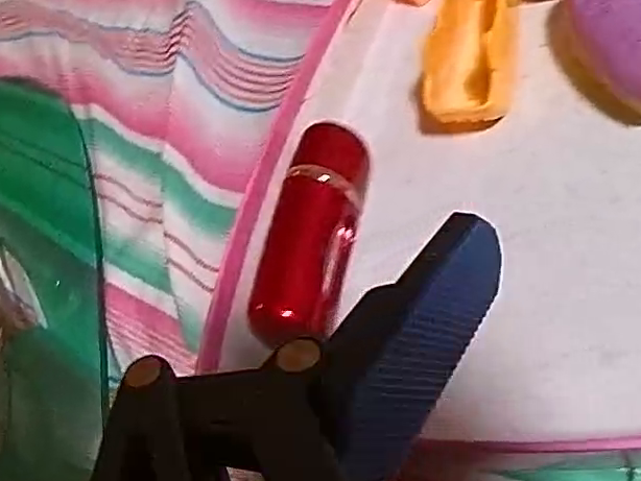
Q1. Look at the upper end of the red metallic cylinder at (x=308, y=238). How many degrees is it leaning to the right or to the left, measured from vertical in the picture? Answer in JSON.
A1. {"direction": "right", "degrees": 16}

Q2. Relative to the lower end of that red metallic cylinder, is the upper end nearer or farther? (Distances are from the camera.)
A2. farther

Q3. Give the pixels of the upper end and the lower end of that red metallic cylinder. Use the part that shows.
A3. (x=345, y=127) and (x=279, y=351)

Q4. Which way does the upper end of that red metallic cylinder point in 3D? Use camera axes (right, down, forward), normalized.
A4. [0.31, -0.87, 0.37]

